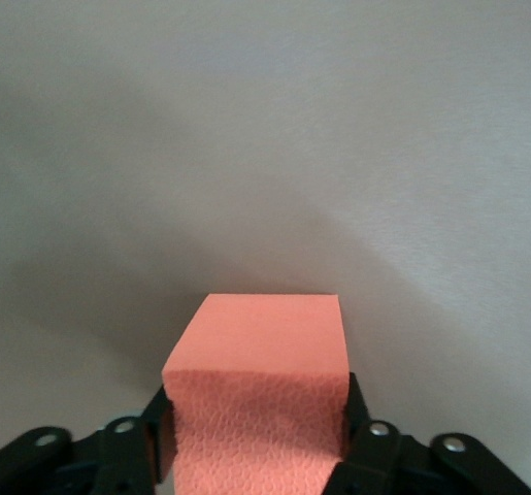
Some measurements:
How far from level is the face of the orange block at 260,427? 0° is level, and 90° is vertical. 3°
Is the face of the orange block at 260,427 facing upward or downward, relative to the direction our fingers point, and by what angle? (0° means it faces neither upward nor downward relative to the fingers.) 7° downward
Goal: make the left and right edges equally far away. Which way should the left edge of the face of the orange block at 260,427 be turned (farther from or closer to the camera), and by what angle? Turn it 5° closer to the camera
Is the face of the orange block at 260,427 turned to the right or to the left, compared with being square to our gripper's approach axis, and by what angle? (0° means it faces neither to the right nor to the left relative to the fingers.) 1° to the left
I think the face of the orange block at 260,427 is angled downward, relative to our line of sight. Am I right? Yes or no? Yes
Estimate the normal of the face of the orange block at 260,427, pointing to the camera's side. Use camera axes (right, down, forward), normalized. x=-0.07, y=0.20, z=-0.98
